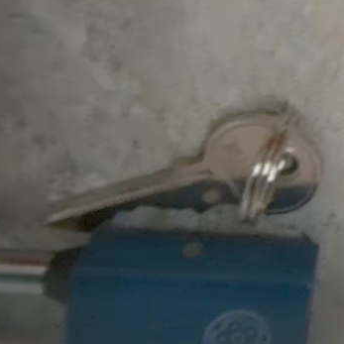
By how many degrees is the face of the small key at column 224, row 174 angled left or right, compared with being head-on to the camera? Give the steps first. Normal (right, down, forward): (-0.25, 0.64, -0.73)
Result: left by 16°
